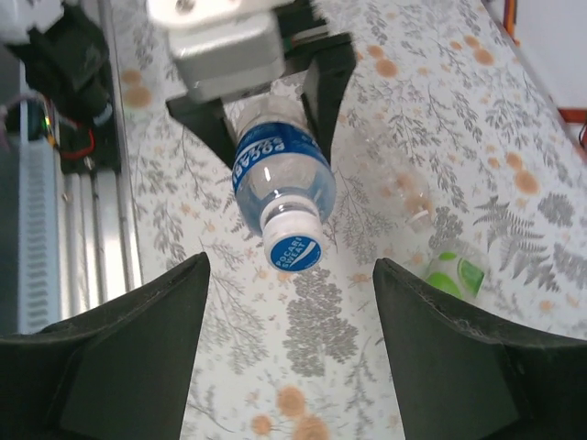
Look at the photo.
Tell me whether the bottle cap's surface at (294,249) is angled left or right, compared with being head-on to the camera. right
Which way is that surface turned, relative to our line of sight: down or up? down
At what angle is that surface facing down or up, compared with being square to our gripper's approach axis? up by 14 degrees
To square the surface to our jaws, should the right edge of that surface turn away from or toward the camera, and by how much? turn it toward the camera by 7 degrees
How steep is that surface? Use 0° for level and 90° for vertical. 59 degrees
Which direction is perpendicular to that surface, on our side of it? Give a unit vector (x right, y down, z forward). x=0.12, y=0.58, z=-0.80
